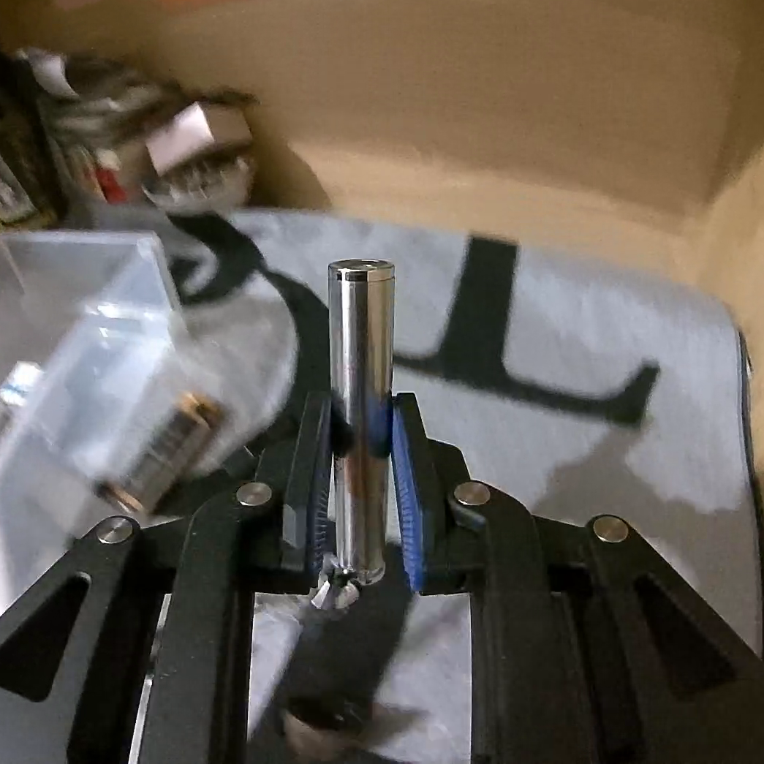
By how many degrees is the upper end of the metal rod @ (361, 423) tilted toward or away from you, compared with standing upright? 33 degrees away
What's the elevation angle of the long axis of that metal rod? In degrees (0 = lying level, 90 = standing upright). 57 degrees
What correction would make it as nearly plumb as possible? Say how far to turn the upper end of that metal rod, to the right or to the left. Turn it 4 degrees left
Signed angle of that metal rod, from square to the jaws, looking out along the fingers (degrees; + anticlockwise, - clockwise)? 0
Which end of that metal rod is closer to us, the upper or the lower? Upper
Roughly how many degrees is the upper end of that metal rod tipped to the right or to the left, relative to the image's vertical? 1 degree right
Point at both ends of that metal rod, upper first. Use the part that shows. (362, 259) and (359, 584)
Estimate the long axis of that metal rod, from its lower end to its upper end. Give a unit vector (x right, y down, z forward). x=0.02, y=-0.95, z=-0.32
